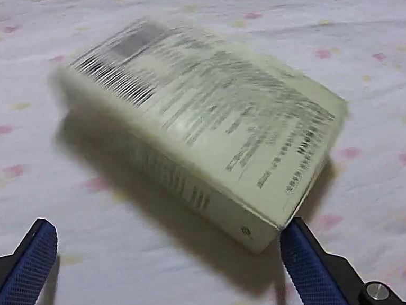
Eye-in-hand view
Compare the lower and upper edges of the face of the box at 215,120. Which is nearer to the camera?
the lower edge

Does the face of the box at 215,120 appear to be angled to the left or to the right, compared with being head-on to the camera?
to the right

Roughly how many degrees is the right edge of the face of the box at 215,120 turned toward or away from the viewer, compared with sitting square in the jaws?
away from the viewer by 1 degree

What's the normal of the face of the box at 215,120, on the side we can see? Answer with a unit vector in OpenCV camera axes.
x=0.13, y=-0.50, z=-0.86

